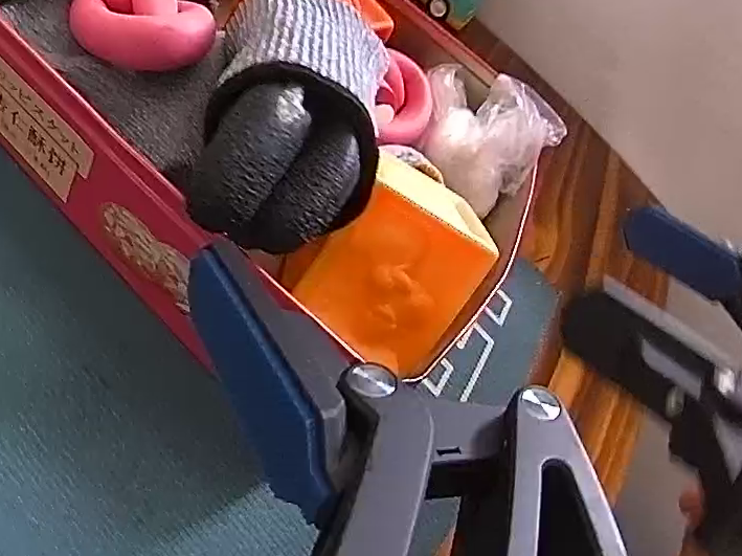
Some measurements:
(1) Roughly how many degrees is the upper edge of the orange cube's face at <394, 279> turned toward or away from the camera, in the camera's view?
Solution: toward by 24 degrees
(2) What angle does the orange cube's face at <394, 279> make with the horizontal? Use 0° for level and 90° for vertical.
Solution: 58 degrees
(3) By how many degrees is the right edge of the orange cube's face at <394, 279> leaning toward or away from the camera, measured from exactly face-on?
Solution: away by 9 degrees
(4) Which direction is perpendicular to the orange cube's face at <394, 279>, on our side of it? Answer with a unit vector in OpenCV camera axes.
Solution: x=0.10, y=0.39, z=-0.91
